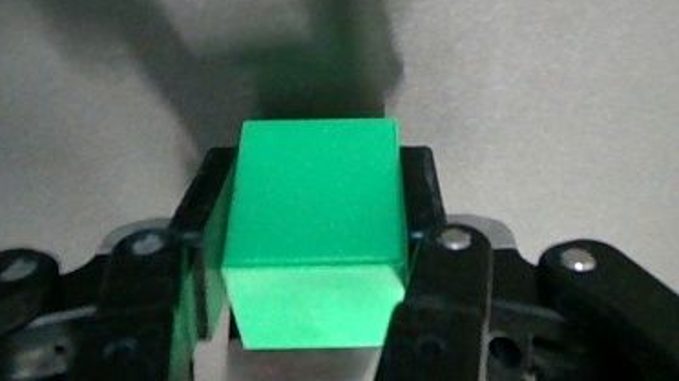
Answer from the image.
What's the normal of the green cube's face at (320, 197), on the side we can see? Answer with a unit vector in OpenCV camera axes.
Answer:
(0.00, -0.54, -0.84)
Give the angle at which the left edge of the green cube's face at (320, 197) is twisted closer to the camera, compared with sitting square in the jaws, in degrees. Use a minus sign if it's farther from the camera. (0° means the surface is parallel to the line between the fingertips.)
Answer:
2
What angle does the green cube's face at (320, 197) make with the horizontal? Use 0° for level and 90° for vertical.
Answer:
88 degrees
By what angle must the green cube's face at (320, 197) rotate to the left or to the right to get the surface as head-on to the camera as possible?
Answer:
Turn it 2 degrees right
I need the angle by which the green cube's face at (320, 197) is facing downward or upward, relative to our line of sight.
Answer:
32 degrees up
